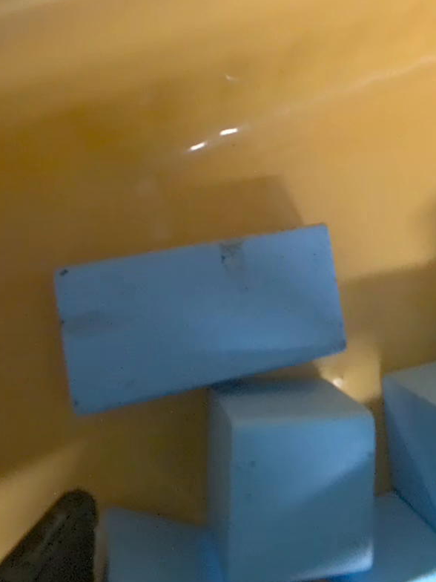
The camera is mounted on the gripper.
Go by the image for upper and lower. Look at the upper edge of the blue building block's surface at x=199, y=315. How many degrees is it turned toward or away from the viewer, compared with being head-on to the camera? 7° toward
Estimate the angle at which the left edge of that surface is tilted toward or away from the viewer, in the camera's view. 4° toward
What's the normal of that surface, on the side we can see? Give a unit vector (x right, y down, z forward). (0.10, 0.07, -0.99)
